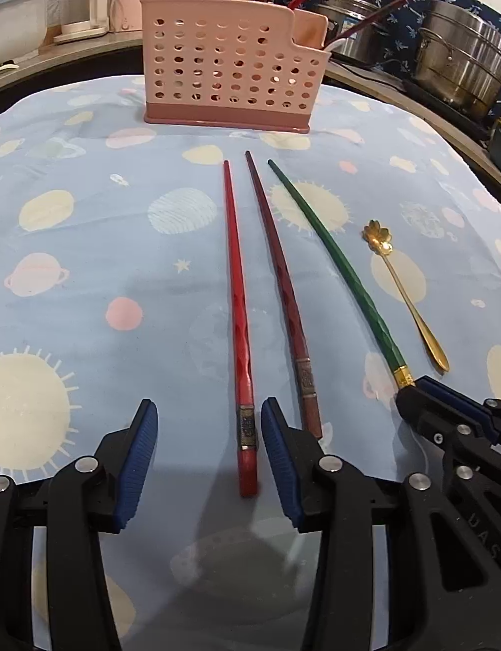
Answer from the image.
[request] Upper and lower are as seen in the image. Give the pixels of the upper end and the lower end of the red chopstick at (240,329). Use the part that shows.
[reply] (225,160) and (248,498)
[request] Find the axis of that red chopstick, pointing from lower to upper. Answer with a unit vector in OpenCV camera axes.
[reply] x=-0.08, y=-0.86, z=0.50
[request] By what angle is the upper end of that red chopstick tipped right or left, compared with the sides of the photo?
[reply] Left by 4°.
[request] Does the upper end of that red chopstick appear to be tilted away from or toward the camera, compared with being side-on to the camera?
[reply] Away.
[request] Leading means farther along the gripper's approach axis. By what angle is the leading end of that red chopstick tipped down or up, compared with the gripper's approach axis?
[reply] Up by 44°.
